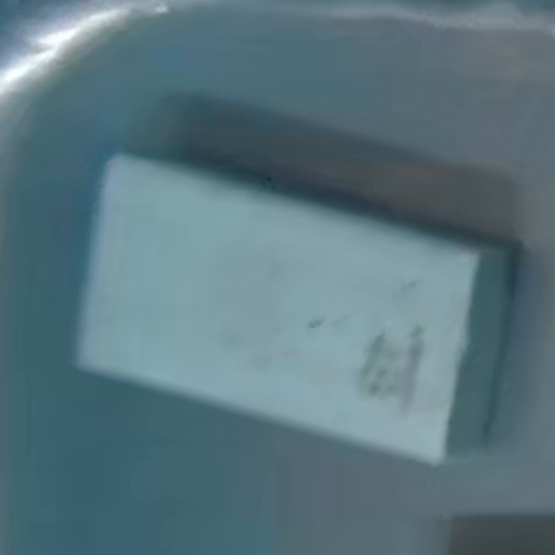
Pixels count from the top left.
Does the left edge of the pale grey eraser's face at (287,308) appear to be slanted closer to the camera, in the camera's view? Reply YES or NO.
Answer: NO
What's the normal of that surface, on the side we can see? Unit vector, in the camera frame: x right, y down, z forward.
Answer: [-0.60, 0.06, -0.80]
